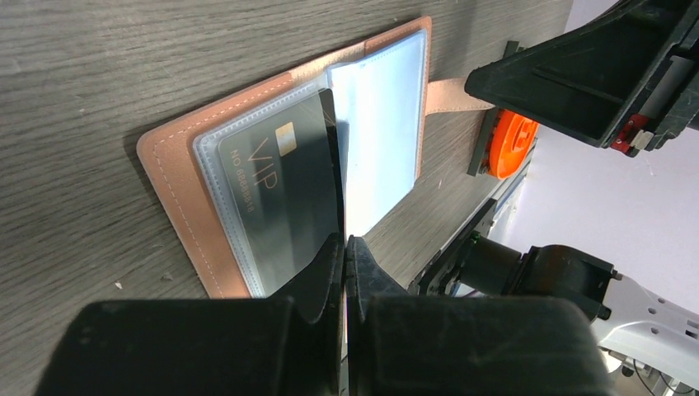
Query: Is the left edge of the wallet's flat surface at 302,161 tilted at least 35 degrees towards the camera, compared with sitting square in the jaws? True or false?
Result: true
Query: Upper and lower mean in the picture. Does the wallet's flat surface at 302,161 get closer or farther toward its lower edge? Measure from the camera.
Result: farther
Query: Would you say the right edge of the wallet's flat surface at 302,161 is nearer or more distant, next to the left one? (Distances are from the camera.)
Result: more distant
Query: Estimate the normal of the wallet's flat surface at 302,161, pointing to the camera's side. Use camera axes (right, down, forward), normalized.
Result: x=0.77, y=0.33, z=-0.54
